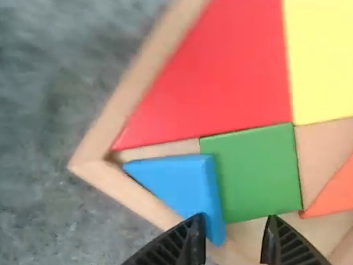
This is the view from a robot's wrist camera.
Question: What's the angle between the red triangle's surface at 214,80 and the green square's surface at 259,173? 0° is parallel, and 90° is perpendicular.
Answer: 4°

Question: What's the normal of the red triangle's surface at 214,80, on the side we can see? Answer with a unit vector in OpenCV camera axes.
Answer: [-0.07, 0.08, -0.99]

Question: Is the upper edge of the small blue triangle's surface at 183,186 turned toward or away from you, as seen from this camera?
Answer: toward

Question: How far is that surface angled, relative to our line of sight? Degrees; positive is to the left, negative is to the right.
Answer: 18

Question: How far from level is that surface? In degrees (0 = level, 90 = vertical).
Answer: 16°

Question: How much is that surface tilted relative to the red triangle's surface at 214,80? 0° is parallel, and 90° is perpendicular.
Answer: 19°

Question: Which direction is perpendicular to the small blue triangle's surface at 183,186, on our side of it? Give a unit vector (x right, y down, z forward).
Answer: [-0.31, 0.29, -0.91]

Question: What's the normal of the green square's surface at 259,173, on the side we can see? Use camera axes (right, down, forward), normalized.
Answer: [-0.09, 0.14, -0.99]

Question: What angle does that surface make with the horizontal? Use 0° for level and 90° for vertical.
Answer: 3°

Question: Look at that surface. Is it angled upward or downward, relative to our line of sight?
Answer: down

